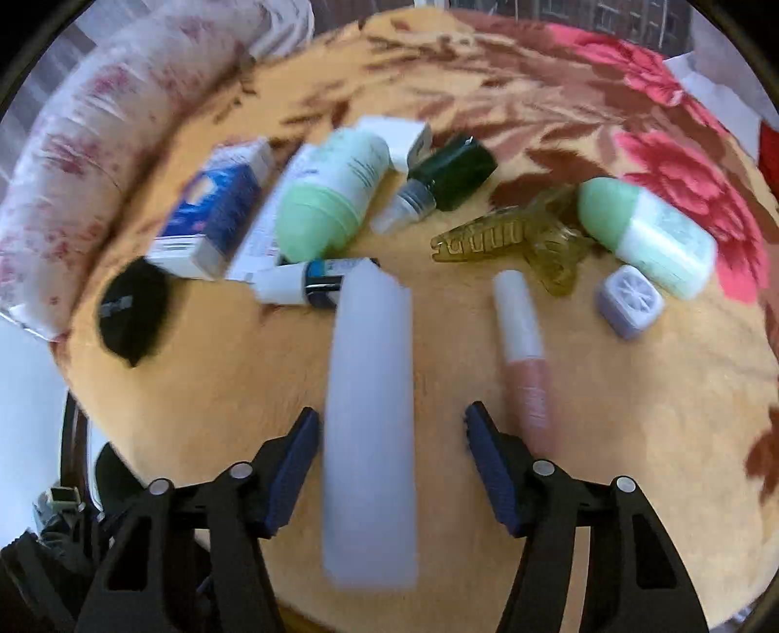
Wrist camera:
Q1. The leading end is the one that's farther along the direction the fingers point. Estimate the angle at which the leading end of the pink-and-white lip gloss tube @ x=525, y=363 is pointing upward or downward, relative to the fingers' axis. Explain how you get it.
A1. Ends: upper x=504, y=270; lower x=538, y=457
Axis, lower to upper (right, down, forward): [-0.04, -0.89, 0.45]
Fingers: [0.01, -0.19, 0.98]
Result: Upward by 52°.

